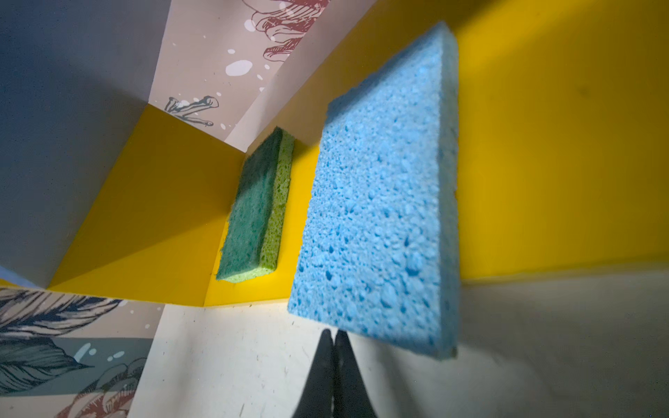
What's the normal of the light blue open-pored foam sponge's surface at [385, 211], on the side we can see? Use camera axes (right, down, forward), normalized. [-0.73, -0.31, -0.60]
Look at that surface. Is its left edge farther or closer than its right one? farther
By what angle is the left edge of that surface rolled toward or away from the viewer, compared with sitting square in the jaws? 48° away from the viewer
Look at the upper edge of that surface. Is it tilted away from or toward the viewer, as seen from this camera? away from the viewer
